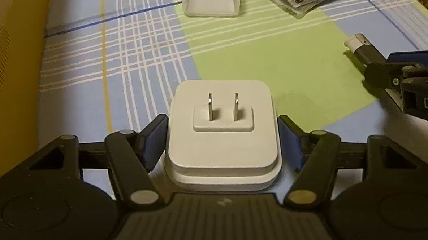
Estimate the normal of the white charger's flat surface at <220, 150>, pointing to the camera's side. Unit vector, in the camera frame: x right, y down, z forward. x=-0.03, y=-0.50, z=-0.86
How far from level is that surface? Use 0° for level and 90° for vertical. 3 degrees
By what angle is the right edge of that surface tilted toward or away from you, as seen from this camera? 1 degree toward
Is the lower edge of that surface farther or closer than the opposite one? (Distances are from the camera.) closer
